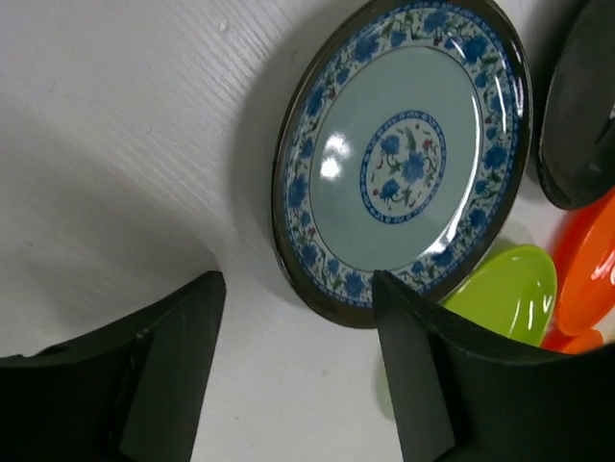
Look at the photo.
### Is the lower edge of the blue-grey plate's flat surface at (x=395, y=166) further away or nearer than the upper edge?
further away

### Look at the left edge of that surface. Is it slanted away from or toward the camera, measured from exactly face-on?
toward

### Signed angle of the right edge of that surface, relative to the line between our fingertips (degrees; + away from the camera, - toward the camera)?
30

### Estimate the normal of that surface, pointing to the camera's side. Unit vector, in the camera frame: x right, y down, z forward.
x=0.49, y=0.34, z=-0.80

